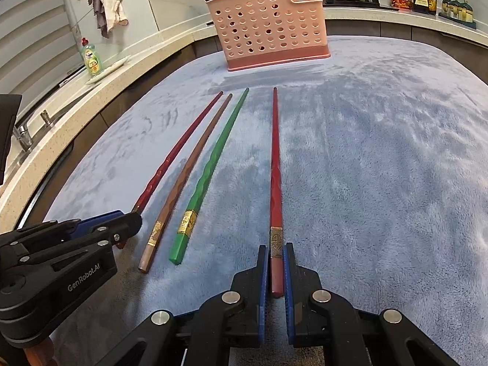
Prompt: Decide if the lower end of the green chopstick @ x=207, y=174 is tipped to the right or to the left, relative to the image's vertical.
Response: to the left

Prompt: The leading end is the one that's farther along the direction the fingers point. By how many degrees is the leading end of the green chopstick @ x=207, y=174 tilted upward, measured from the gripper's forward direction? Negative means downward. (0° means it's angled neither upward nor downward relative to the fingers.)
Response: 35

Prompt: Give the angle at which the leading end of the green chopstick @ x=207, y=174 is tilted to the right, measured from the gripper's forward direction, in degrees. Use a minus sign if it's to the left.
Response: 6

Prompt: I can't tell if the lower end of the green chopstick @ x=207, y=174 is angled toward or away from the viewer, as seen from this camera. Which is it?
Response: toward the viewer

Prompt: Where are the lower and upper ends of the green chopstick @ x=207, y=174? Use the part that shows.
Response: x=174, y=263 and x=248, y=88

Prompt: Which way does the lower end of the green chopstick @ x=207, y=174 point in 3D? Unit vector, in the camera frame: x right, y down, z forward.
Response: (-0.19, 0.72, -0.67)

